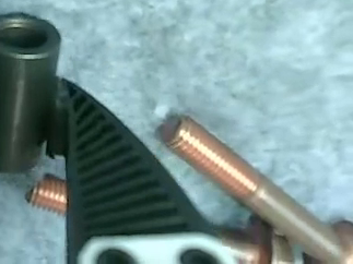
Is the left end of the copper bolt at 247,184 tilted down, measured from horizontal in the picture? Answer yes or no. No.
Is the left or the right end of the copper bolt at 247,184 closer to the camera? Left.
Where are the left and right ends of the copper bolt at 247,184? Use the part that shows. 165,120 and 342,258
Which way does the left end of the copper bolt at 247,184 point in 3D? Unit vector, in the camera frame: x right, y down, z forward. (-0.66, -0.51, -0.55)
